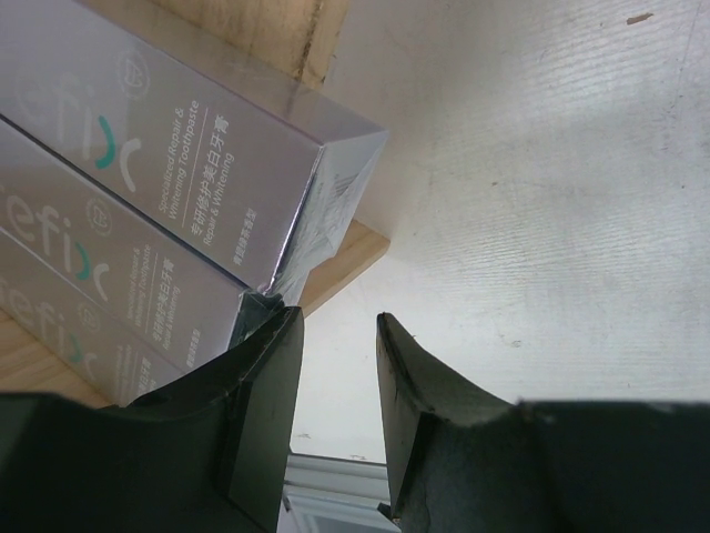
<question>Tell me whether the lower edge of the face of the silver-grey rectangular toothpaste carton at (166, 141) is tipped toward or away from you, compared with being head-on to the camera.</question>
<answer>away from me</answer>
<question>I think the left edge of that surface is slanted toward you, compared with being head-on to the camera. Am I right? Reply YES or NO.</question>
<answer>NO</answer>
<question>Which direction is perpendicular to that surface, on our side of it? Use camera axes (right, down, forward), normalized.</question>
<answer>[-0.42, 0.33, -0.85]</answer>
